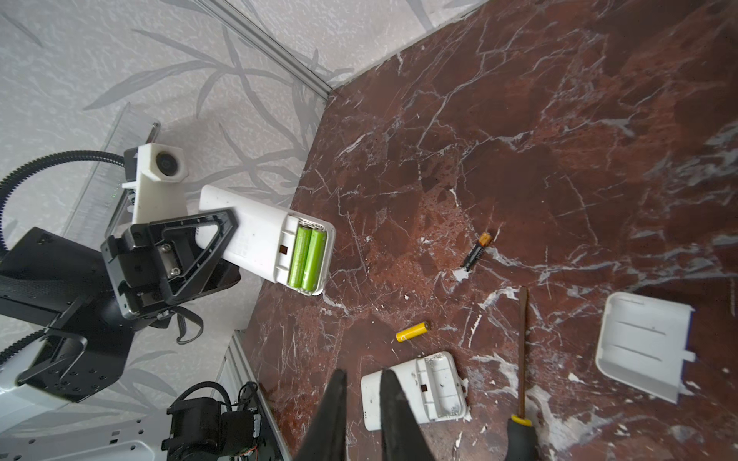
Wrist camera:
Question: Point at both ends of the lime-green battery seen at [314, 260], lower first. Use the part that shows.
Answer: [307, 291] and [320, 230]

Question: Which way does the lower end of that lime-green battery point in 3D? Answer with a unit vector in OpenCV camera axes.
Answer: x=-0.24, y=0.96, z=0.13

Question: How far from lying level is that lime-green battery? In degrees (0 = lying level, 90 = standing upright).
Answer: 12°

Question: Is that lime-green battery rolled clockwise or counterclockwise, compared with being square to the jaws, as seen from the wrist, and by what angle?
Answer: 14° clockwise

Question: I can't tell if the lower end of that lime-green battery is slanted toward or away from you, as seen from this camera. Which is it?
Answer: away from me

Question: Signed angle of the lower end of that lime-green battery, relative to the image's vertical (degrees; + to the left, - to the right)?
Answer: 12

